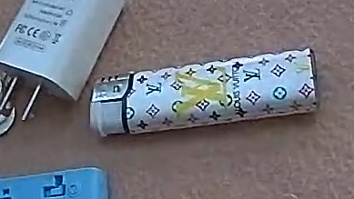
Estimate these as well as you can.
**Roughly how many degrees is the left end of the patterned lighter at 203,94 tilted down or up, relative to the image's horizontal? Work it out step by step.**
Ends: left 89,113; right 316,76
Result: Down by 9 degrees

